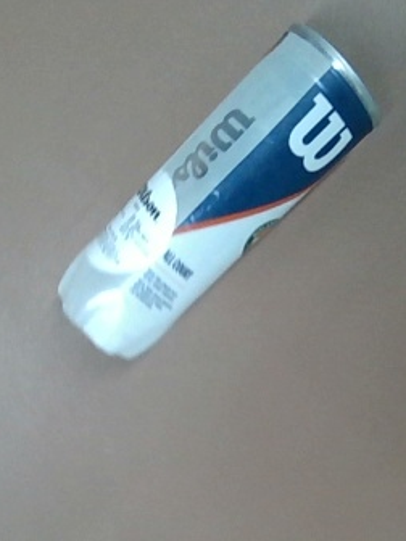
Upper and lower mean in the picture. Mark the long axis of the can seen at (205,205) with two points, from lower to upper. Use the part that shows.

(86,335) and (342,56)

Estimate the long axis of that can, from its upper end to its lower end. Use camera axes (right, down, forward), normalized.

(-0.69, 0.71, 0.12)

